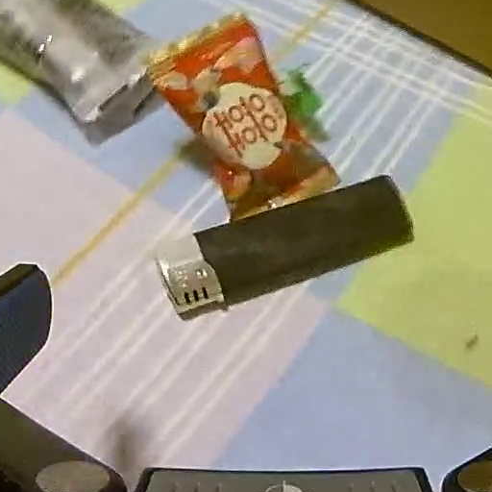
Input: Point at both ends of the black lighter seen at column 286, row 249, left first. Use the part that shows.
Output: column 164, row 290 and column 407, row 205
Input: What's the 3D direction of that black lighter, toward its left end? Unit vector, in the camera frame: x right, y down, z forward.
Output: x=-0.93, y=0.32, z=-0.19
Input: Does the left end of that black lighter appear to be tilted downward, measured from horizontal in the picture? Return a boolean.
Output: True
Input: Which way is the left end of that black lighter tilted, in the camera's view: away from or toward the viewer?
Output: Toward the viewer
